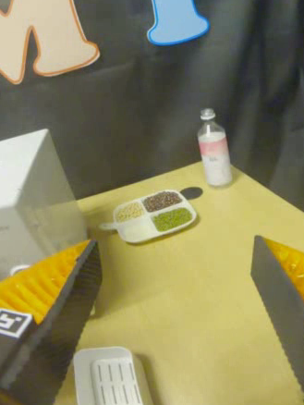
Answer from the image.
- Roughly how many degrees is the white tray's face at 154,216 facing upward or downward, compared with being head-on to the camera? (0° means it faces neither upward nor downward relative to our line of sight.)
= 49° up.
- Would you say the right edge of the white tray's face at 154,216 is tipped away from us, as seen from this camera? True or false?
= False.
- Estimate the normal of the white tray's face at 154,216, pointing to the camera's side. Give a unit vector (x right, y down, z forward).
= x=-0.28, y=-0.76, z=-0.59
